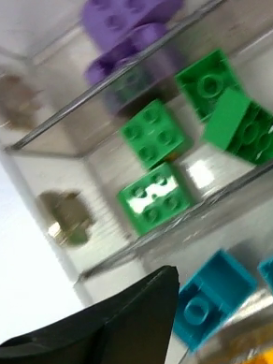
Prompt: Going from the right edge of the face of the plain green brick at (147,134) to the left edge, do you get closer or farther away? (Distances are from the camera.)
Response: Farther away.

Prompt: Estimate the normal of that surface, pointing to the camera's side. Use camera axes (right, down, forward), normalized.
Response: (-0.45, -0.01, -0.89)

